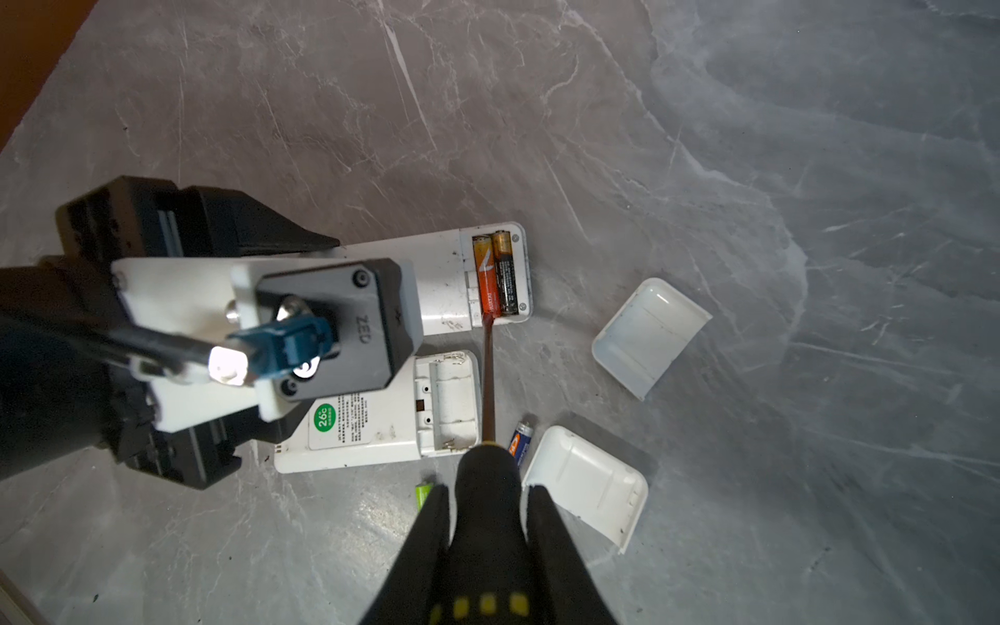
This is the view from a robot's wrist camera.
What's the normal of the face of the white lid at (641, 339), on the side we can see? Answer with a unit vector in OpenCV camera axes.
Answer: [-0.20, -0.21, -0.96]
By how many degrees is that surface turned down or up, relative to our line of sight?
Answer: up by 8 deg
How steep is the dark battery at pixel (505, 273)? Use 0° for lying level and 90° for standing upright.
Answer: 17 deg
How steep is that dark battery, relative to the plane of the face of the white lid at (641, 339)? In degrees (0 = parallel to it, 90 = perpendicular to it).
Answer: 16 deg
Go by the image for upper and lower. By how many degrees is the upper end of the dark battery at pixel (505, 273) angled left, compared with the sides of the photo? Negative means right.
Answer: 6
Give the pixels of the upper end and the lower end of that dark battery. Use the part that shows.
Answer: (501, 230) and (510, 315)
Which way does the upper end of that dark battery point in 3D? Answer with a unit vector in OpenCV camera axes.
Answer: [-0.11, -0.99, -0.05]
